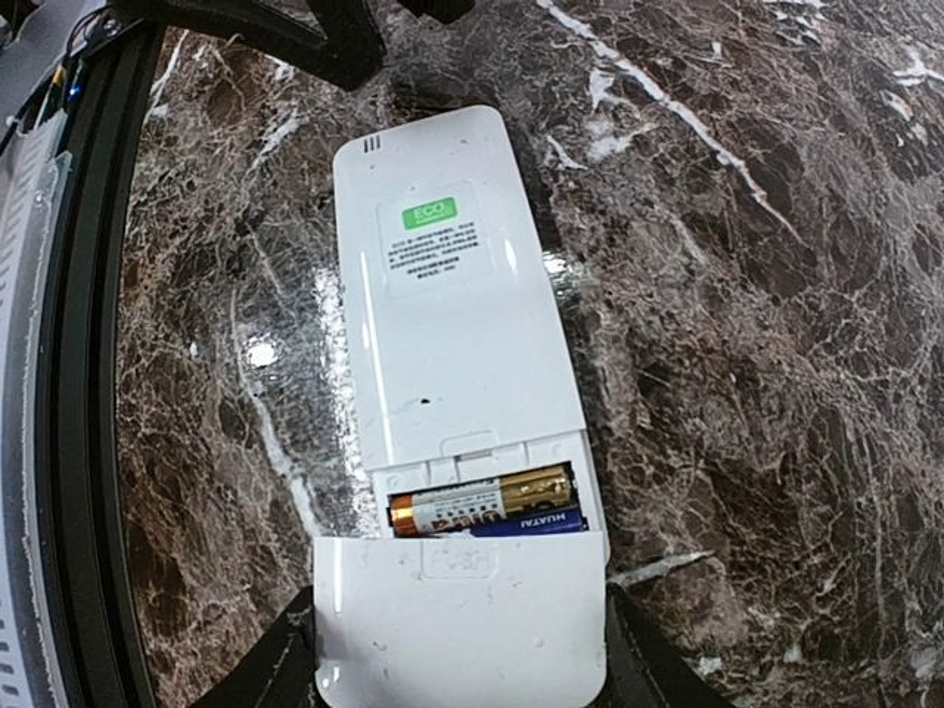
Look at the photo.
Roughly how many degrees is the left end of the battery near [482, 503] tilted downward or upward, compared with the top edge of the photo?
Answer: downward by 11°
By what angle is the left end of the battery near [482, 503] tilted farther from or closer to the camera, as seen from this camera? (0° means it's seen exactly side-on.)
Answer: farther from the camera by 7°
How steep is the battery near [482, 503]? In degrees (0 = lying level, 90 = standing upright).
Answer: 2°
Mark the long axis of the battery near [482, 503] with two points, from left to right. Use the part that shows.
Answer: [391, 520] and [572, 484]
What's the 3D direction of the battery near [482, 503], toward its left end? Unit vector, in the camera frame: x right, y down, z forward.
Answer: (-0.97, 0.22, 0.07)
